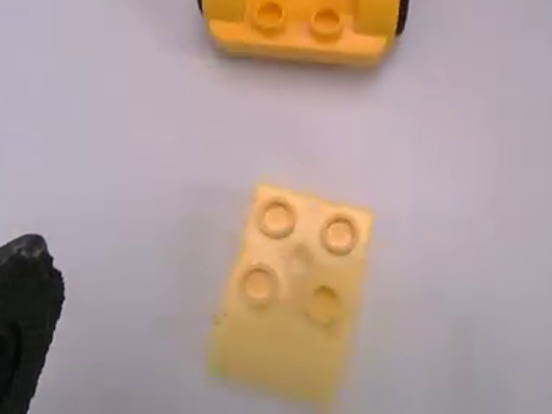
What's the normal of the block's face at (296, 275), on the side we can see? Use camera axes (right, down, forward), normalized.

x=-0.06, y=-0.09, z=-0.99

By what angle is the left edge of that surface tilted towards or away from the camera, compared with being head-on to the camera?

Away from the camera by 1 deg.

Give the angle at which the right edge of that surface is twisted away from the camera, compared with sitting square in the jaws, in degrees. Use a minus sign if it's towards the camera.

3

